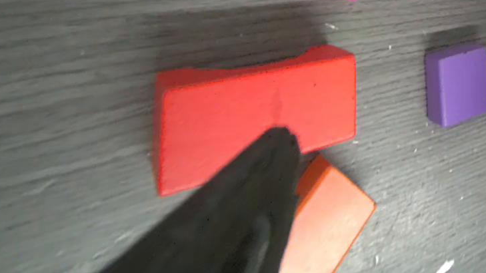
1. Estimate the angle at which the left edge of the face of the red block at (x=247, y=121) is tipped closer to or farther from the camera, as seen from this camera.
12° closer
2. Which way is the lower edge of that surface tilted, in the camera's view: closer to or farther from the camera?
Farther
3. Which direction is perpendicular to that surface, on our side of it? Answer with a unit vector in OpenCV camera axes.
x=0.20, y=0.27, z=-0.94
